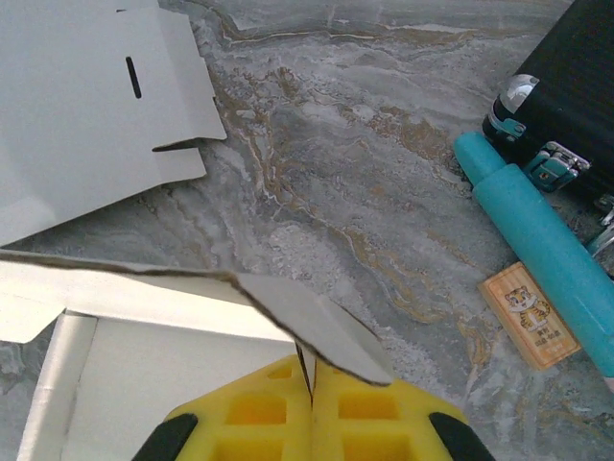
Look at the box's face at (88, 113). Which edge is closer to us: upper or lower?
lower
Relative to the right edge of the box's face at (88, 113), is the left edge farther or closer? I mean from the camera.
farther
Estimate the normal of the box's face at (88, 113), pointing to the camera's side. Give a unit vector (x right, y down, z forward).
[-0.13, -0.22, -0.97]
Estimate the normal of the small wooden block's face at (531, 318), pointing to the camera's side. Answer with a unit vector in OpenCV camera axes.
[-0.14, -0.24, -0.96]
